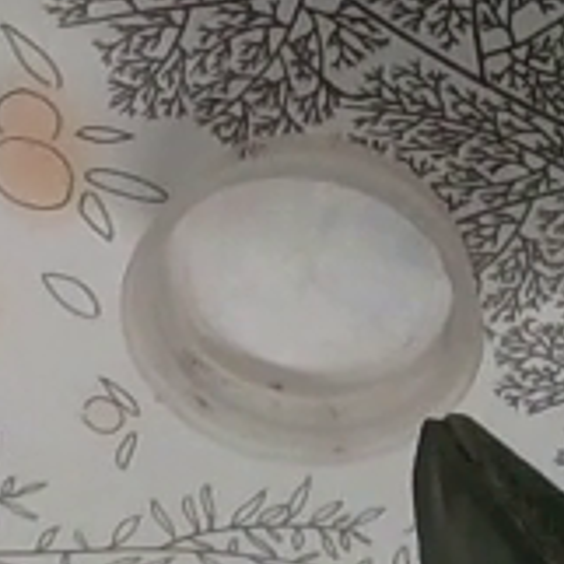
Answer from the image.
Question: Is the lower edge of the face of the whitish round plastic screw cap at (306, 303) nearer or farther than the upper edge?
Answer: farther

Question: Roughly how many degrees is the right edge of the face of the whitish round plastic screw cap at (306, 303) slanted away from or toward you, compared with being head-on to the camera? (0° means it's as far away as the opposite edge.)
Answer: toward by 8 deg

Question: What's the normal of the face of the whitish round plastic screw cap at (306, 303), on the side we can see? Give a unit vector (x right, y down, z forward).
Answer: x=-0.12, y=0.55, z=-0.83

